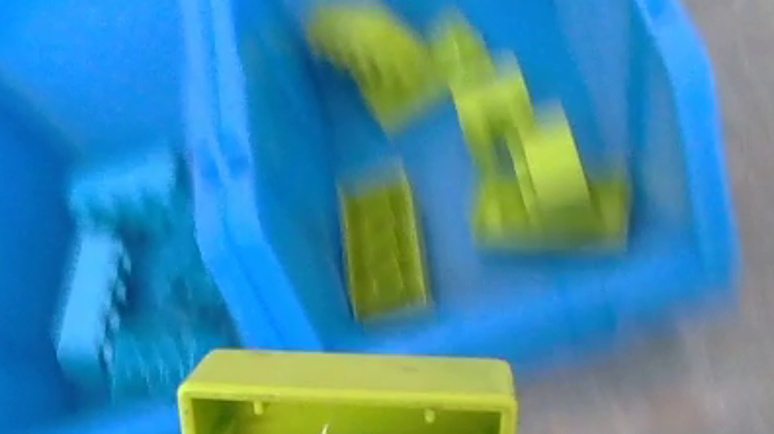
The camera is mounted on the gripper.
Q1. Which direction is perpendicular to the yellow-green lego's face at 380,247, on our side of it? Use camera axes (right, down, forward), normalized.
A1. (-0.27, -0.57, -0.78)

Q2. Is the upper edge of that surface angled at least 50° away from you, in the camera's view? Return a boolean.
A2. False

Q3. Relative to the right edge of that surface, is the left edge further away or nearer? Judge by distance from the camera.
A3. Further away.

